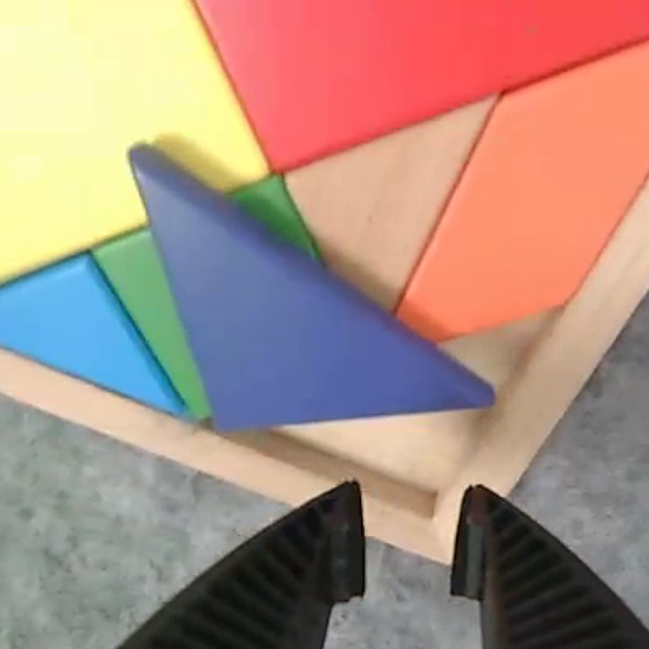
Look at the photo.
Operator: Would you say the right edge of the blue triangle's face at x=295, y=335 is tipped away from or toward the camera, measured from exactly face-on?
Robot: toward the camera
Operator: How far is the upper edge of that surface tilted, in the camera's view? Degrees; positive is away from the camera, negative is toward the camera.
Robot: -31
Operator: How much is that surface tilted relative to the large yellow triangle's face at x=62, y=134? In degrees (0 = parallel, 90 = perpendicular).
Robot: 7 degrees
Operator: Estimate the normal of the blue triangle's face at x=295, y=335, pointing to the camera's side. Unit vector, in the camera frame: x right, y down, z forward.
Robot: x=-0.15, y=0.50, z=-0.86
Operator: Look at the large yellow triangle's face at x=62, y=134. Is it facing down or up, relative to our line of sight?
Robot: down
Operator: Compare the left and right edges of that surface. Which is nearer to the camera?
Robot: the right edge
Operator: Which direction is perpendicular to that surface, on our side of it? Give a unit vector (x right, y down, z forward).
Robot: x=-0.15, y=0.39, z=-0.91
